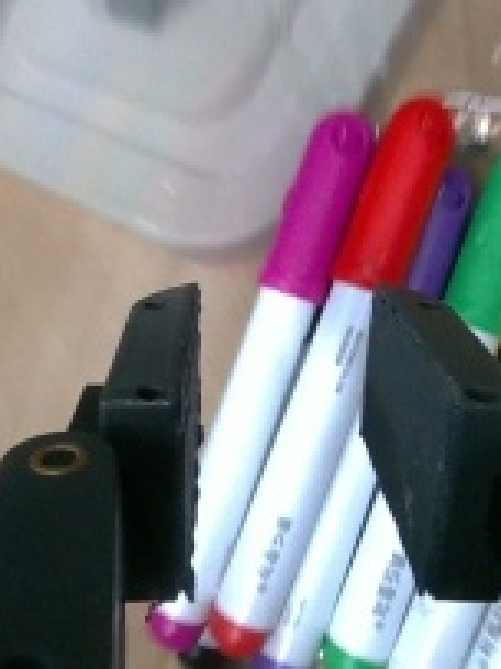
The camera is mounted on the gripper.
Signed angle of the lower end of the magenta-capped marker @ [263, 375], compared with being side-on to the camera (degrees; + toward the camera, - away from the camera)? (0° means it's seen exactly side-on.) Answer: -5
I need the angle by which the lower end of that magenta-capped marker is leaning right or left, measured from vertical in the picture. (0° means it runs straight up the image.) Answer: left by 17 degrees
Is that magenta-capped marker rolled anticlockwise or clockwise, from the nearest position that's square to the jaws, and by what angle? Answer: clockwise by 17 degrees
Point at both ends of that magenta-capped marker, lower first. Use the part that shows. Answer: [178, 650] and [344, 110]
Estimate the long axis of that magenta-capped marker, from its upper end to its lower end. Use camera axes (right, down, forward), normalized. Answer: x=-0.29, y=0.96, z=0.03
